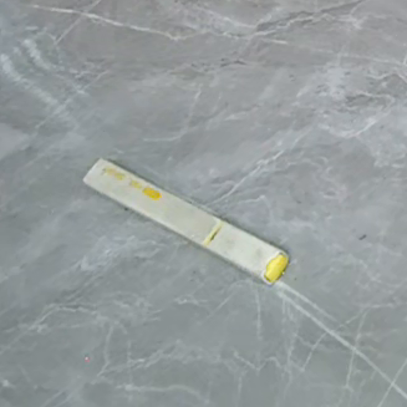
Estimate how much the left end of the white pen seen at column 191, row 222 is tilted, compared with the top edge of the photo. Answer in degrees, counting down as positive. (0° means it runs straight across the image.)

-27

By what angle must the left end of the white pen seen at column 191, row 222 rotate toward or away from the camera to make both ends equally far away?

Turn it toward the camera by 48 degrees.

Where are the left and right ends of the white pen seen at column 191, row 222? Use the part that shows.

column 88, row 169 and column 286, row 271

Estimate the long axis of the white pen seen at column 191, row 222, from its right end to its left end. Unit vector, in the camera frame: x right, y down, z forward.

x=-0.60, y=-0.32, z=0.73

